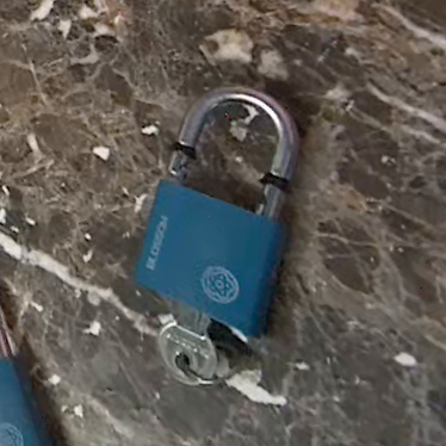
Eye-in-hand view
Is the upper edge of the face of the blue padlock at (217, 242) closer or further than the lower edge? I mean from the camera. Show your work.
Normal (right, down, forward): x=-0.35, y=-0.16, z=-0.92
Result: further
